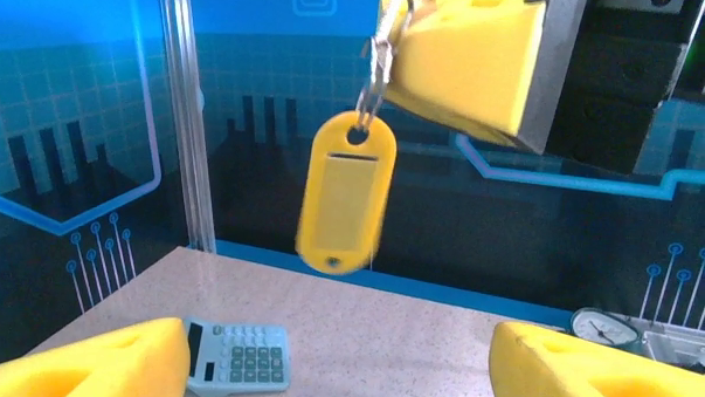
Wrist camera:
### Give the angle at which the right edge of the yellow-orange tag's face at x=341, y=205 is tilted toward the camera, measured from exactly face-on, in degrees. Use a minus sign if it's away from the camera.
11

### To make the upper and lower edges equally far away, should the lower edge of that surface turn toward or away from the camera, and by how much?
Turn it 36° toward the camera

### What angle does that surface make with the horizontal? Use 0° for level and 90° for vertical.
79°

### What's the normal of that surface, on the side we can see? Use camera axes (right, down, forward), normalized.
x=-0.14, y=0.56, z=-0.81

